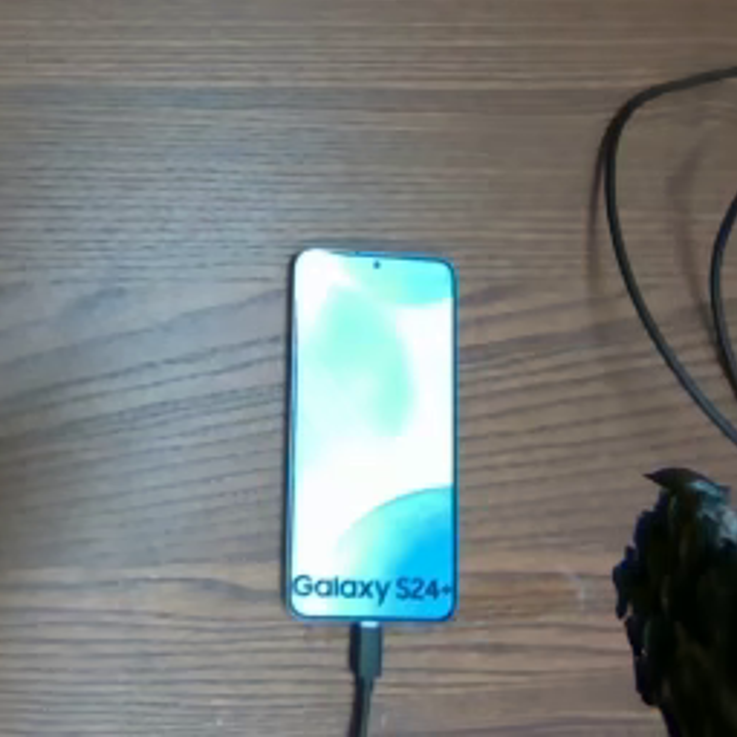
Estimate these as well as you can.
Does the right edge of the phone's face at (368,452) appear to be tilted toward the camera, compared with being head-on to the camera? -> No.
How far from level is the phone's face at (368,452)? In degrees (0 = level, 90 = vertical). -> 1°.
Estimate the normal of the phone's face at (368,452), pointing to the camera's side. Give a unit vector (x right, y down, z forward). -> x=0.35, y=0.00, z=-0.94
